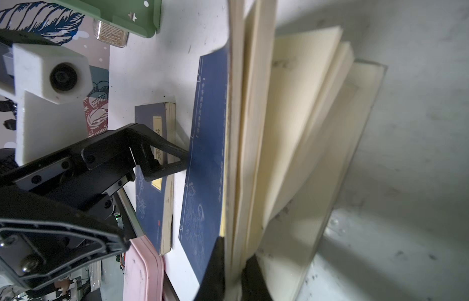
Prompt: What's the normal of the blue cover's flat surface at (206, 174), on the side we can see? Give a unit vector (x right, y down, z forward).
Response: (-0.76, 0.00, -0.65)

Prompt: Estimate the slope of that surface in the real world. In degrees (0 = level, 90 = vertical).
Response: 6°.

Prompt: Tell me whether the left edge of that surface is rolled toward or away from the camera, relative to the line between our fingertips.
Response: Away.

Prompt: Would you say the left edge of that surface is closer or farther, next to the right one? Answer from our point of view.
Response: Farther.

